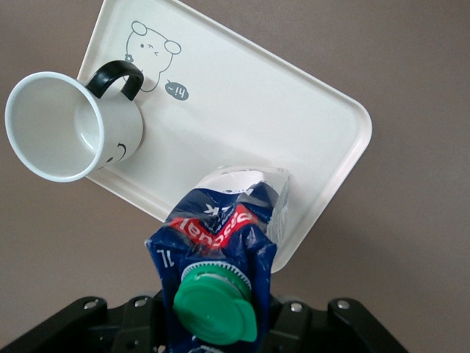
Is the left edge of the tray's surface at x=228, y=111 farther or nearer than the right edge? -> Farther.
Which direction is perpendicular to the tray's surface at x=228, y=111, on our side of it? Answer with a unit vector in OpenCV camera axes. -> x=-0.16, y=0.23, z=-0.96
